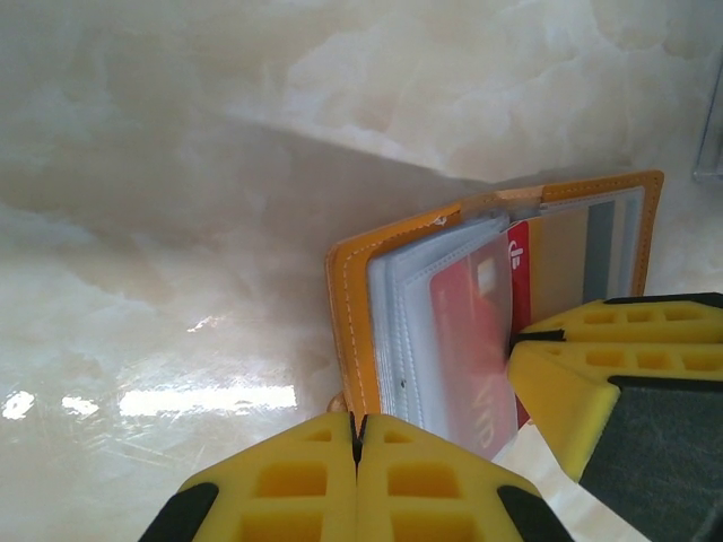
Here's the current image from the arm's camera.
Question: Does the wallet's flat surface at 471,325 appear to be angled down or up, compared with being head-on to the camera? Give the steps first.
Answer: Normal (right, down, forward): [0.60, 0.16, -0.78]
Result: down

